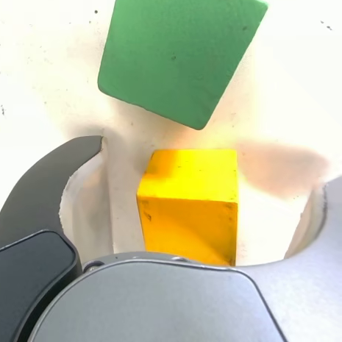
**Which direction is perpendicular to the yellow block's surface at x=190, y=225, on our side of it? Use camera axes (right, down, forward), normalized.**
(-0.14, 0.50, -0.85)

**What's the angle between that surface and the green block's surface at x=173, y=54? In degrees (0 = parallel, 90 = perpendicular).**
3 deg

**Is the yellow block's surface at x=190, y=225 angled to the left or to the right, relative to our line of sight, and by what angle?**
7 deg to the left

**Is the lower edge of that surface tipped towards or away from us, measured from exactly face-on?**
away from us

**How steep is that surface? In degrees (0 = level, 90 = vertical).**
3 deg

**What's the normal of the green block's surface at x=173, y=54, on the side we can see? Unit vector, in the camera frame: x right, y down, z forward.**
(-0.16, 0.54, -0.82)

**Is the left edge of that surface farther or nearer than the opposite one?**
farther

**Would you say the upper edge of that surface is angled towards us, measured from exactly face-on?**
yes

